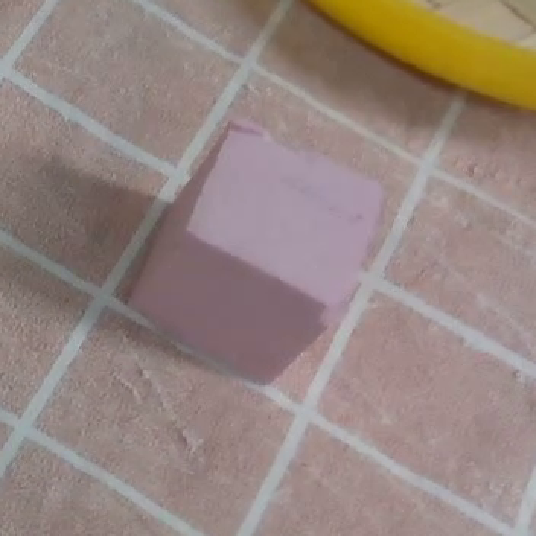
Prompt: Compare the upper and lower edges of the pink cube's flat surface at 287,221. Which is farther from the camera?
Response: upper

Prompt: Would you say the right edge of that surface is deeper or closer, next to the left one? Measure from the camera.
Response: deeper

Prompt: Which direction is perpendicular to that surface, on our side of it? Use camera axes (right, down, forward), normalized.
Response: x=0.40, y=-0.49, z=-0.78

